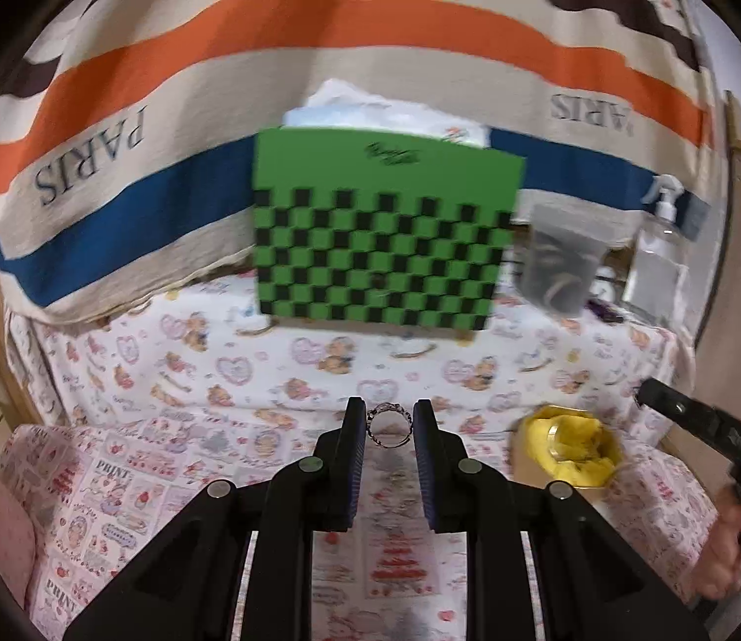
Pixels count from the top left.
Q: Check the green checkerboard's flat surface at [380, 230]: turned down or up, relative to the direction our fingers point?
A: down
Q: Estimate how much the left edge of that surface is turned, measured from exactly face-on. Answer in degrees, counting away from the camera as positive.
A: -2
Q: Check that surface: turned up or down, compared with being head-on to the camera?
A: down
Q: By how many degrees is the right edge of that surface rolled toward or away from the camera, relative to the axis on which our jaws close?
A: 2° away
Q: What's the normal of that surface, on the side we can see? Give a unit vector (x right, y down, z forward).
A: [0.01, 0.48, -0.88]
